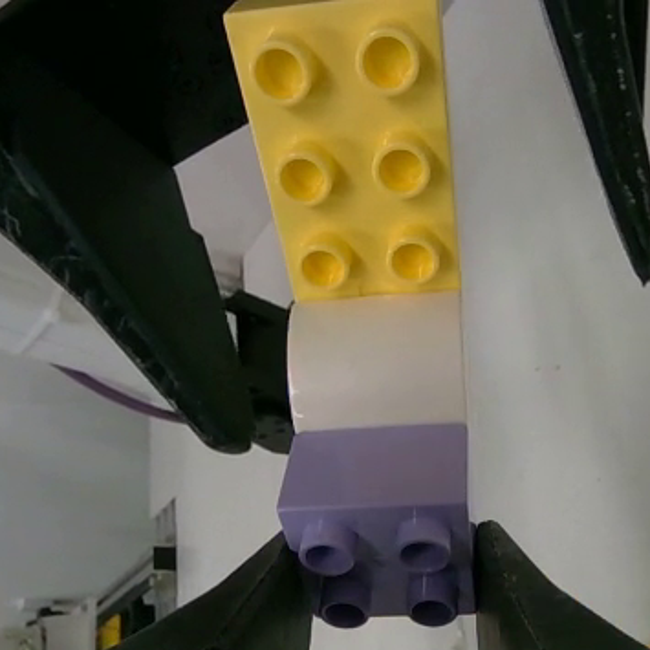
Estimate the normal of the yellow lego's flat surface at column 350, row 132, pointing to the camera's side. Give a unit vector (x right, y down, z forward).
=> x=-0.12, y=0.53, z=-0.84
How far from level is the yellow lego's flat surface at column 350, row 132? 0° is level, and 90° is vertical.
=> 69 degrees.
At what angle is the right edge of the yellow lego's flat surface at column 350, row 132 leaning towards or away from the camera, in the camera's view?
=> 6 degrees towards the camera.
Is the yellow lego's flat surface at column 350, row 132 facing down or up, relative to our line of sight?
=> Down.
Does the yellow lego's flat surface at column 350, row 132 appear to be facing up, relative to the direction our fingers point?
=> Yes.
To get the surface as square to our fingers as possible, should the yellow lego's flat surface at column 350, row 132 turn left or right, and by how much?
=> Turn it 1 degree right.
